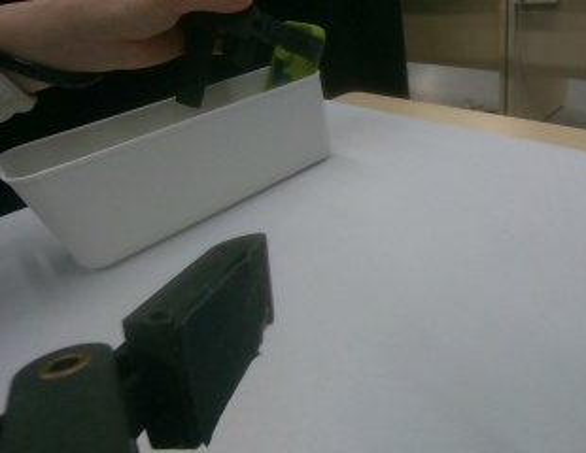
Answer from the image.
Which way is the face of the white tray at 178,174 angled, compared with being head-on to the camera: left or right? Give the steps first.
Normal (right, down, forward): [0.51, 0.36, -0.78]
Result: right

